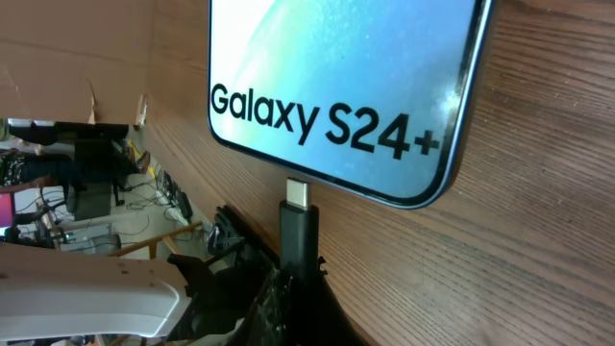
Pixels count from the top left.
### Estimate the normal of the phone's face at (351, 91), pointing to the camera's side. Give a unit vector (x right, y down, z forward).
(-0.57, 0.13, -0.81)

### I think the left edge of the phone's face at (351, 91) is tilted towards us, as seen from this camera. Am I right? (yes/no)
no

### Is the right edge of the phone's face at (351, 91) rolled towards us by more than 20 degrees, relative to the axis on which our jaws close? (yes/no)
yes

